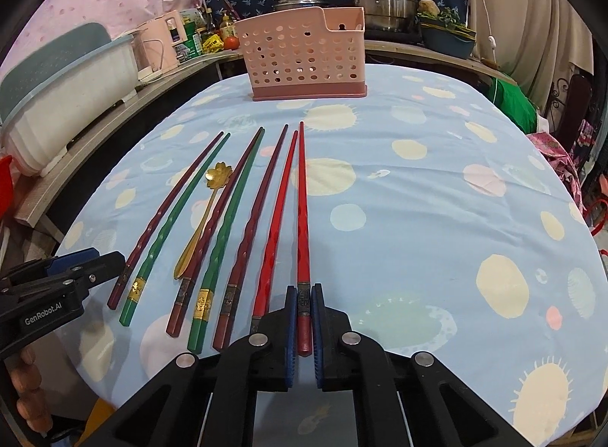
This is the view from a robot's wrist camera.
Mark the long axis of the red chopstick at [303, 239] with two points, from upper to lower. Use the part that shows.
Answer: [301, 121] and [305, 356]
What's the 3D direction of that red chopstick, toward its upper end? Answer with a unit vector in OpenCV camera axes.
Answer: (-0.01, -0.74, 0.67)
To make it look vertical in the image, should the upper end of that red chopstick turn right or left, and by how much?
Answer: Turn it right by 1 degree
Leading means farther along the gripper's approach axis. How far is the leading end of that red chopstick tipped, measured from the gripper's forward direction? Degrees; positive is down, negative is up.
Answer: -36
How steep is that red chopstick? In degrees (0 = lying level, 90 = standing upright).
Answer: 2 degrees
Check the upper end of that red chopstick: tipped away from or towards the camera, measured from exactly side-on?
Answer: Away
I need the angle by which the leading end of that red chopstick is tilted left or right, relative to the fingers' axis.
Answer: Left by 1 degree
